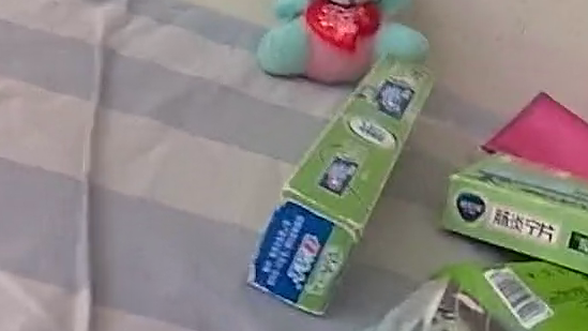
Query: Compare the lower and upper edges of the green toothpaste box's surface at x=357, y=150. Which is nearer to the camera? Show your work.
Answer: Normal (right, down, forward): [0.38, -0.81, -0.44]
Result: Lower.
